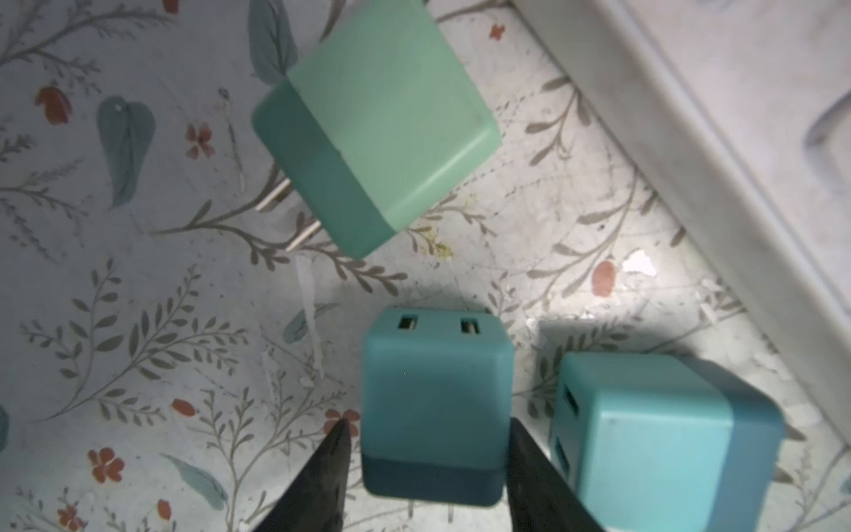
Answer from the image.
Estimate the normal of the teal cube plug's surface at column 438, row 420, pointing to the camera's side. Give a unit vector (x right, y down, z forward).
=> [-0.07, 0.15, -0.99]
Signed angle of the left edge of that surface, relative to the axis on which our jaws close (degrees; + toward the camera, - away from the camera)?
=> -4
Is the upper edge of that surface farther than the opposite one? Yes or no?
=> No
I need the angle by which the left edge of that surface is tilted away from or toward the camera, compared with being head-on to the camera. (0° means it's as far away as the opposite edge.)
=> Away from the camera by 2 degrees
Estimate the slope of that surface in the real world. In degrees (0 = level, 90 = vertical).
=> 3 degrees
